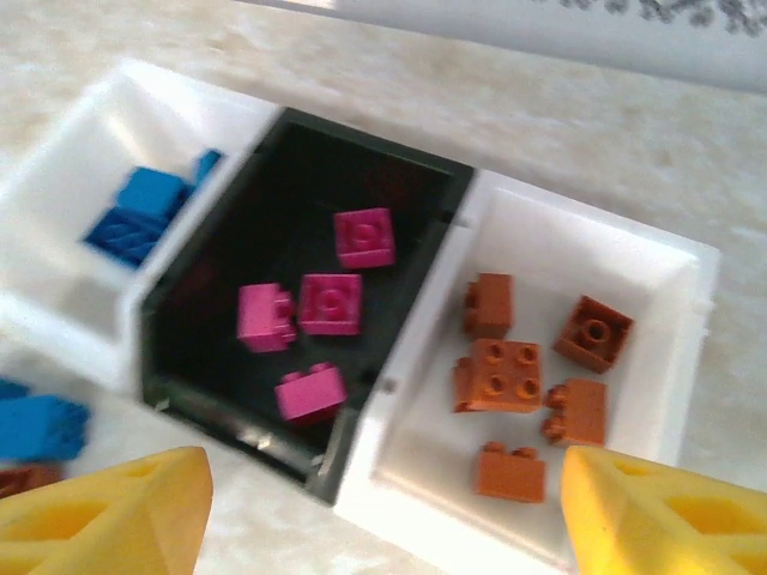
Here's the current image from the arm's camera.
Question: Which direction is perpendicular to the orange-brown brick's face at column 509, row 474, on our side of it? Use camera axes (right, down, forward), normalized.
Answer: [-0.08, -0.40, -0.91]

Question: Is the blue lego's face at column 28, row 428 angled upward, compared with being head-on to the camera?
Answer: yes

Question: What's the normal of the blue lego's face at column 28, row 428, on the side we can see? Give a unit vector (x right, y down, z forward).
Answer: [-0.05, -0.42, -0.90]

